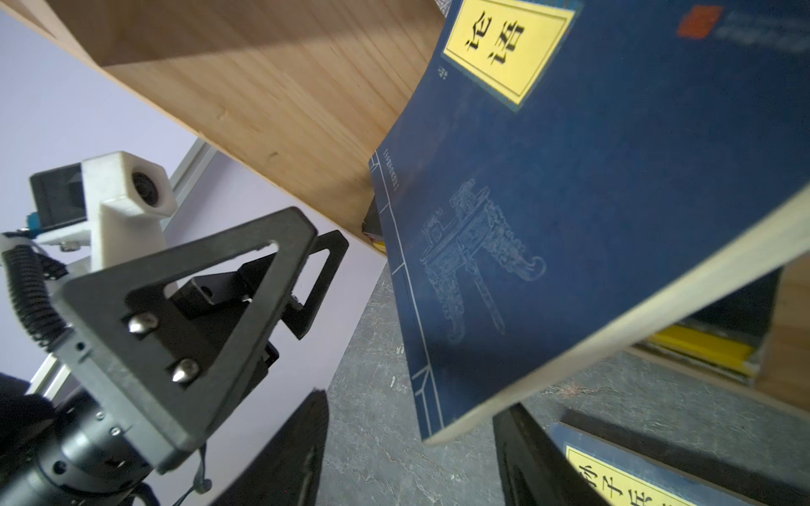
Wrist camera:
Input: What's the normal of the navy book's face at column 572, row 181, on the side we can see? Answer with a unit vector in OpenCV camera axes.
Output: x=-0.85, y=-0.24, z=-0.47
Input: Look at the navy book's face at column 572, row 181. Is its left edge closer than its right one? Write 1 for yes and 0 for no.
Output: 0
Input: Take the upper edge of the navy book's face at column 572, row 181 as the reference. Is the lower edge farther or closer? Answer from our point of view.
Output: Closer.
